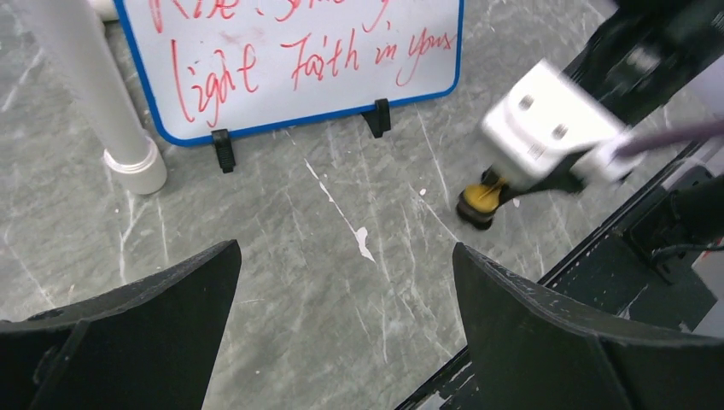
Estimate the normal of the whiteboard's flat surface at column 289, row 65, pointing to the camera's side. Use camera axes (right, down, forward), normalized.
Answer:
(0.46, 0.40, -0.79)
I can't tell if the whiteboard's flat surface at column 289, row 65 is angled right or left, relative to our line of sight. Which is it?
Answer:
Right
